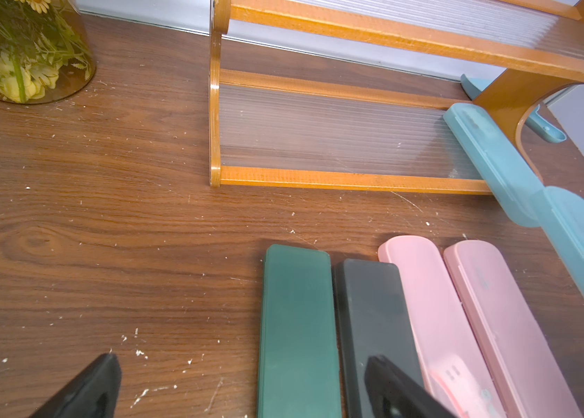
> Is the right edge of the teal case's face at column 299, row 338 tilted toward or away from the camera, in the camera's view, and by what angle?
21° away from the camera
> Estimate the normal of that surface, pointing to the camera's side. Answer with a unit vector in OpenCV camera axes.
(0.32, -0.49, -0.81)
